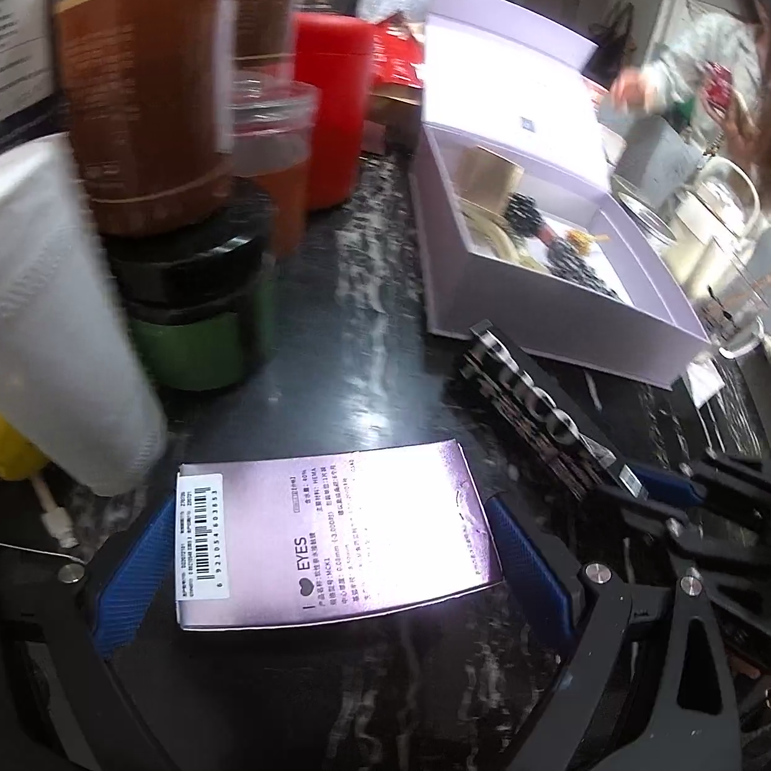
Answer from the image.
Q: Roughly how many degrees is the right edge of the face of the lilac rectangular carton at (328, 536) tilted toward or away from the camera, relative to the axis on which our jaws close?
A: away from the camera by 4°
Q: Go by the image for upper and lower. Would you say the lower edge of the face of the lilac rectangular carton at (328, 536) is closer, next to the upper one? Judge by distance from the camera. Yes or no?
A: yes
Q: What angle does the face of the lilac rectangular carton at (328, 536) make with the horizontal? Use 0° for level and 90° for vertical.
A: 4°
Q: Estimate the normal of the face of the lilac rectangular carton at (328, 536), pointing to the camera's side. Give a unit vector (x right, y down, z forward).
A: (0.19, -0.60, -0.78)
